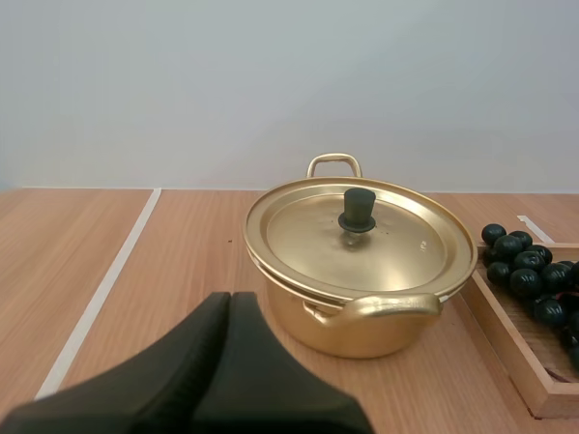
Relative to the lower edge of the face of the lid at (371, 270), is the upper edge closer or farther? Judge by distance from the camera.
farther
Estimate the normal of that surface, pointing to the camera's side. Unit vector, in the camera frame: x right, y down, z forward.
(0.03, -0.86, -0.51)
